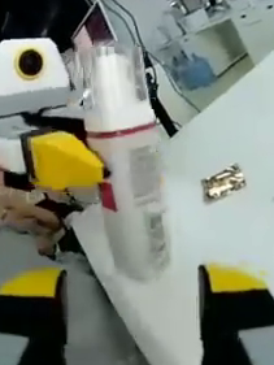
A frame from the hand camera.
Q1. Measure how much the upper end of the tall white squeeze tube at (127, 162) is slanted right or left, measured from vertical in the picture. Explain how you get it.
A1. Ends: upper (110, 43); lower (145, 281)
Result: 8° left

